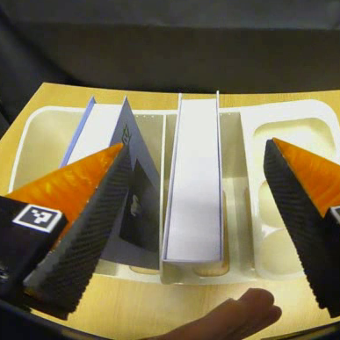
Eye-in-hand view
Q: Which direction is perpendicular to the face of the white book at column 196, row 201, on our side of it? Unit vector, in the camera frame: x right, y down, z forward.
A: (-0.10, -0.47, -0.88)
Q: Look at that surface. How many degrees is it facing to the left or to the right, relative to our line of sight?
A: 2 degrees to the left.
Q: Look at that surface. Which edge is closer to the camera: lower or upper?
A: The lower edge.
